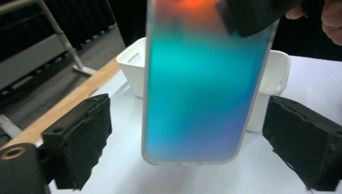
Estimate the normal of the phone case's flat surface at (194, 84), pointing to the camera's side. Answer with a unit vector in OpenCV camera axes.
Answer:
(0.06, 0.42, -0.91)
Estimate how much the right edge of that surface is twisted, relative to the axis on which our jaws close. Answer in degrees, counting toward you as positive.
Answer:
-3
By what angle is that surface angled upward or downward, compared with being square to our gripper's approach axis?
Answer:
down by 8°
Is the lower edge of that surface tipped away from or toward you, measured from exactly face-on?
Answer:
away
